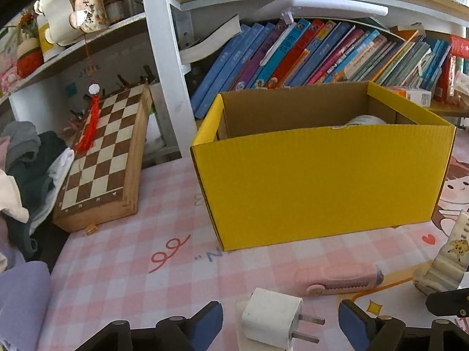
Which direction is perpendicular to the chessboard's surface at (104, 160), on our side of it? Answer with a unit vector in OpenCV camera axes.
[-0.16, -0.57, -0.81]
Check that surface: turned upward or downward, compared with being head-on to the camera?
Up
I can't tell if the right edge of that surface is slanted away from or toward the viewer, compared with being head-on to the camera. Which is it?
Toward
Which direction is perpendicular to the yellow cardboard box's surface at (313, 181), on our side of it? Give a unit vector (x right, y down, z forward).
[-0.03, 0.50, -0.87]
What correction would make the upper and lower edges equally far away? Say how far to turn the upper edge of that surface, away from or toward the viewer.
Turn it 32° away from the viewer
